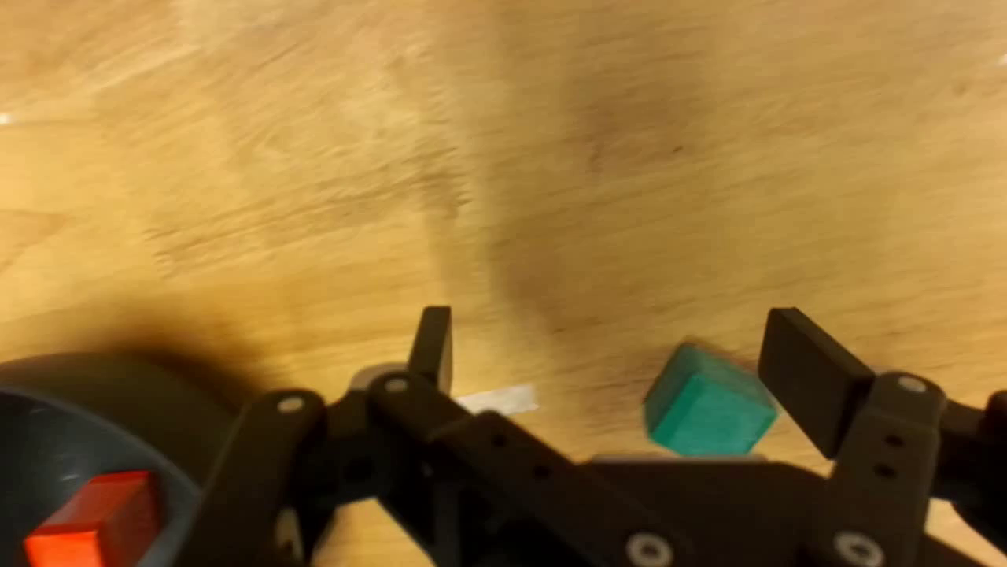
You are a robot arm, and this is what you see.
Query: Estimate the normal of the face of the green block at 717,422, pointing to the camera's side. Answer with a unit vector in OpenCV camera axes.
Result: (-0.16, 0.31, -0.94)
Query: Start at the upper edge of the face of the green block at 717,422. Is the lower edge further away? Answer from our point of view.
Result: yep
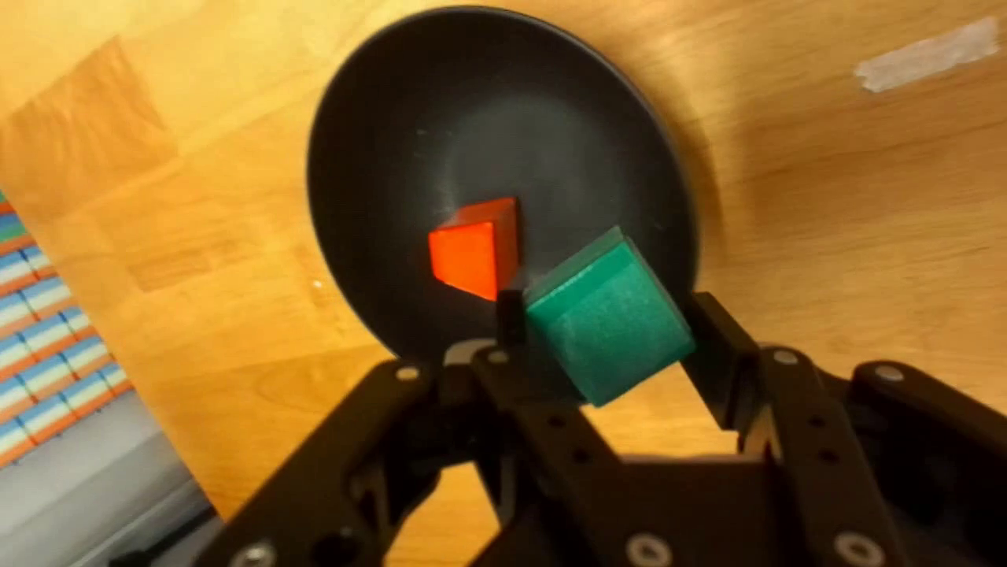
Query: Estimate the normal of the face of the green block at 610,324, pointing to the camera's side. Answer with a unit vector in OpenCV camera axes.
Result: (-0.08, 0.11, -0.99)
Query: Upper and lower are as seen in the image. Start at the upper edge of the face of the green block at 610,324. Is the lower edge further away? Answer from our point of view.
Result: yep
